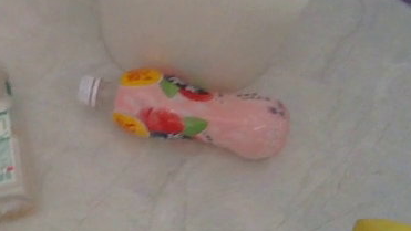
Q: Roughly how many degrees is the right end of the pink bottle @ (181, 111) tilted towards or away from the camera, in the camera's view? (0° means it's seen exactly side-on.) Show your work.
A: Ends: right (287, 136); left (79, 86)
Axis, left to right (right, down, forward): [0.97, 0.23, 0.10]
Result: Away by 3 degrees
